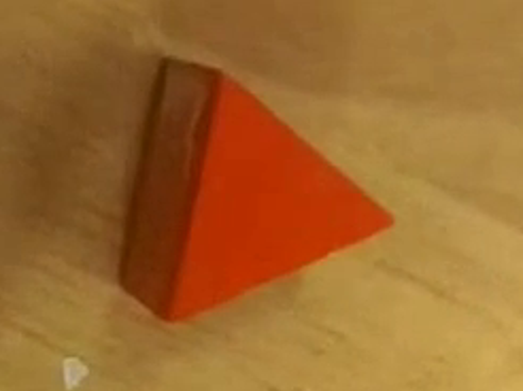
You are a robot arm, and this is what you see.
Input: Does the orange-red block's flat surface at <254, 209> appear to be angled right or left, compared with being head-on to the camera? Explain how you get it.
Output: Normal (right, down, forward): x=0.31, y=0.13, z=-0.94
Result: Right
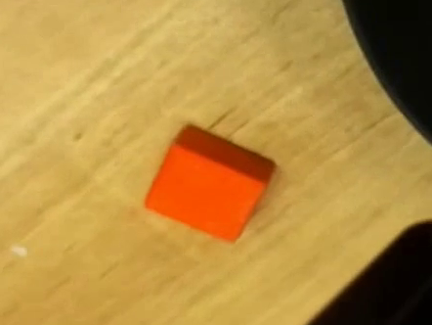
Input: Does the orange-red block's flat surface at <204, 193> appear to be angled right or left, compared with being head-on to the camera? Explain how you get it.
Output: Normal (right, down, forward): x=-0.25, y=0.43, z=-0.87
Result: Left
